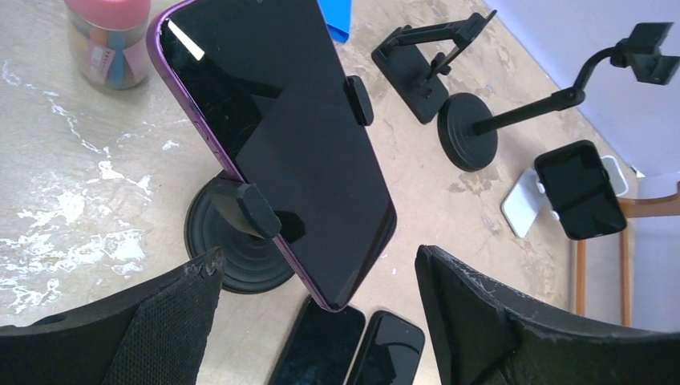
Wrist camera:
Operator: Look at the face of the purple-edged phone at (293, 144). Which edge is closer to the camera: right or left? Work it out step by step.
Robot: Normal (right, down, forward): x=0.75, y=0.12, z=-0.65
Result: the left edge
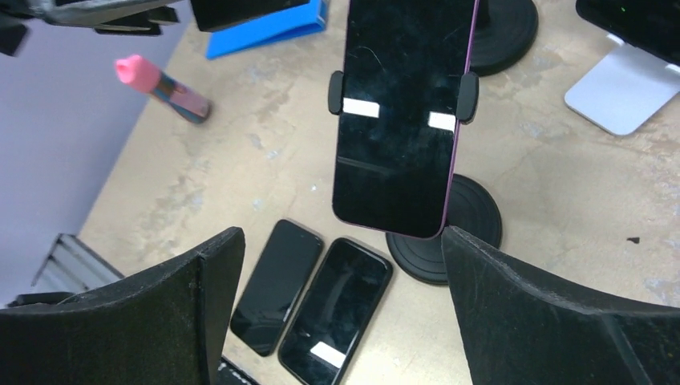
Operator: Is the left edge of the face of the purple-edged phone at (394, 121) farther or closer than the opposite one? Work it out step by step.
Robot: Normal (right, down, forward): x=-0.38, y=0.14, z=-0.91
Result: farther
